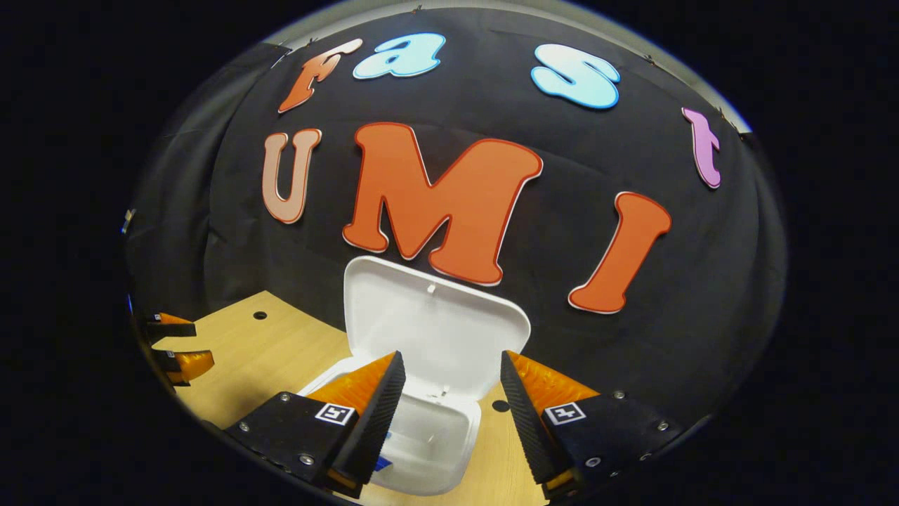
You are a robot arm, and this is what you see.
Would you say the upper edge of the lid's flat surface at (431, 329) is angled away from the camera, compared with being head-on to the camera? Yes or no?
no
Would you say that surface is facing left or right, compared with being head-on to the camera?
left
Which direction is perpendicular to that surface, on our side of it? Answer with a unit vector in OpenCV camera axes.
(-0.31, 0.27, -0.91)
